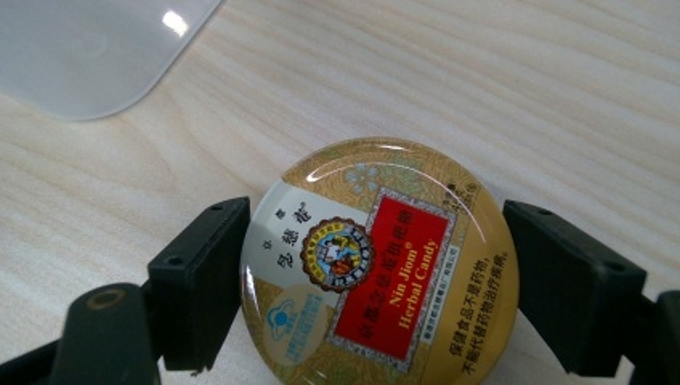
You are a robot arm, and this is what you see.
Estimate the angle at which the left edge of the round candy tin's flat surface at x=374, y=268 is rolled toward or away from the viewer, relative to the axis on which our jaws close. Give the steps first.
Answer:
Normal (right, down, forward): [0.02, -0.18, -0.98]
Line between the fingertips: [1.00, 0.01, 0.01]
Result: Toward by 1 degree.
